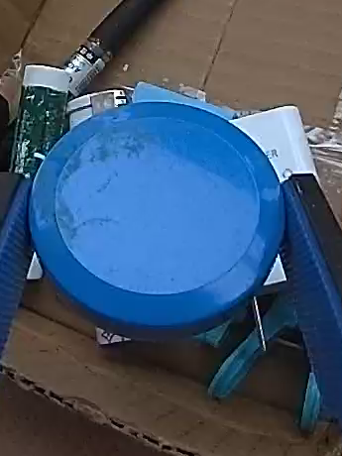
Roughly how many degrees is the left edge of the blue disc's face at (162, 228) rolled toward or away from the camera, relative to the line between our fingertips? 1 deg away
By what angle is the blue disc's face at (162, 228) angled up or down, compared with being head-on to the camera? 20 deg up
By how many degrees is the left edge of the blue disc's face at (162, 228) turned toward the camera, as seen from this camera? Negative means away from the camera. 0
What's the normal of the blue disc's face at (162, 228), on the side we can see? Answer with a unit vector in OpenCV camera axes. [0.01, -0.35, -0.94]
